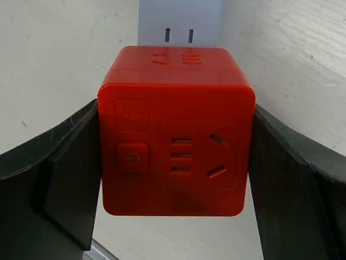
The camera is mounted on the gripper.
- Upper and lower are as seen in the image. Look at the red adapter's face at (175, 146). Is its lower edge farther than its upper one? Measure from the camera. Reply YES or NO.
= YES
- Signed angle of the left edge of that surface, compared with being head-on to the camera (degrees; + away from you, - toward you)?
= -2
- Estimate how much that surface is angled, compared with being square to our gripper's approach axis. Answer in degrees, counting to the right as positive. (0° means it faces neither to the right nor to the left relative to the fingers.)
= 4
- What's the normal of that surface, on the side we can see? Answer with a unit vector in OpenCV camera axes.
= x=0.03, y=0.37, z=-0.93
